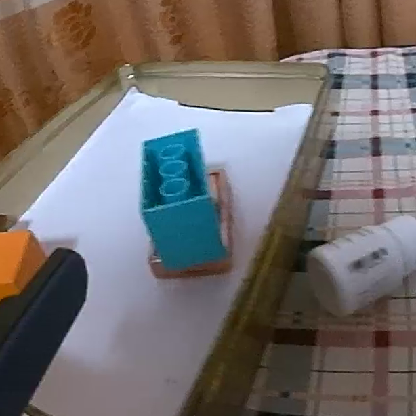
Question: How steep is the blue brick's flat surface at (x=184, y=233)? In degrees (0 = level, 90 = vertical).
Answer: 88°

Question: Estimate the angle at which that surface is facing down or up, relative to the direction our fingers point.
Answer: Down by 11°

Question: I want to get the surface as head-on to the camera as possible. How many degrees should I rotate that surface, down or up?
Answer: Turn it up by 39°

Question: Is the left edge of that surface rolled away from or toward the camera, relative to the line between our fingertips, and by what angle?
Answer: Toward by 16°

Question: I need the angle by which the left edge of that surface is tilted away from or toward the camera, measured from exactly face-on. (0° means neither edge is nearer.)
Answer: Toward by 10°

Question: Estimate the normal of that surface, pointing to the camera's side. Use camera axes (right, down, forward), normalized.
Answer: [0.19, 0.57, -0.80]

